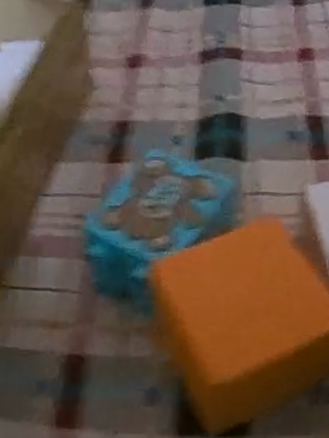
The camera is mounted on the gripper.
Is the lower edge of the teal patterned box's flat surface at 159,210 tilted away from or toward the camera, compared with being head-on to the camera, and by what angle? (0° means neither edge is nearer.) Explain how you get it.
Normal (right, down, forward): x=-0.08, y=-0.61, z=-0.79
Result: 39° toward the camera
